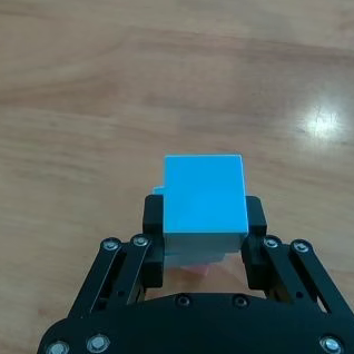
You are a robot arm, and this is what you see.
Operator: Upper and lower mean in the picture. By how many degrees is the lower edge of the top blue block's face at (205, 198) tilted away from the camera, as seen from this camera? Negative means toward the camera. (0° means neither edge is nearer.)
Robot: -25
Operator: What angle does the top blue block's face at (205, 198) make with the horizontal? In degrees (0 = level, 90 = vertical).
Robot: 7 degrees.
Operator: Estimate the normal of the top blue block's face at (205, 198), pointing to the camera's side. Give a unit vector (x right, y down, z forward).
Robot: x=-0.03, y=-0.46, z=-0.89
